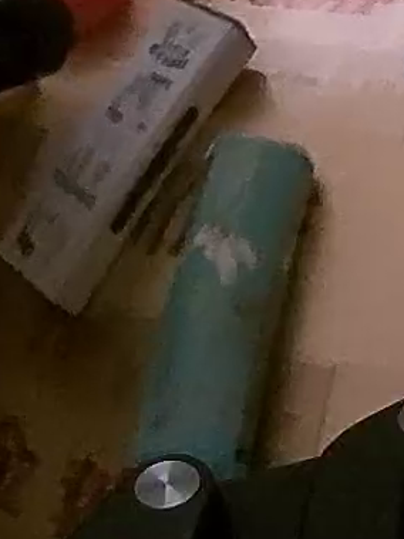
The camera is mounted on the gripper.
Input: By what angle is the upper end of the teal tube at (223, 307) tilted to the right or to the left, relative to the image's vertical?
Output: Right by 13°.
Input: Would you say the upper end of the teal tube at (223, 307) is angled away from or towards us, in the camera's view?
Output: Away.
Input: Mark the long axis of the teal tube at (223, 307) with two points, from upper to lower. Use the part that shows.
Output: (269, 137) and (188, 478)
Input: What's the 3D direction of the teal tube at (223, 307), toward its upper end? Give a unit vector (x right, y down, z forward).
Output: (0.28, -0.92, 0.26)
